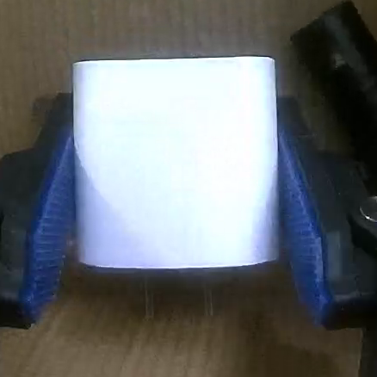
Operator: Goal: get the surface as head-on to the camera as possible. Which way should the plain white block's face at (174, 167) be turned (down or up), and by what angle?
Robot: turn it 7 degrees up
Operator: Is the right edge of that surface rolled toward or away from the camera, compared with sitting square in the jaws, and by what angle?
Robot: 4 degrees toward
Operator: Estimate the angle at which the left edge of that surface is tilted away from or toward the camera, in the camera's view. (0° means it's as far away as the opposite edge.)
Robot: 5 degrees away
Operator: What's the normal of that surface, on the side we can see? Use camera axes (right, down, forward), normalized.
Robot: x=-0.05, y=0.17, z=-0.98
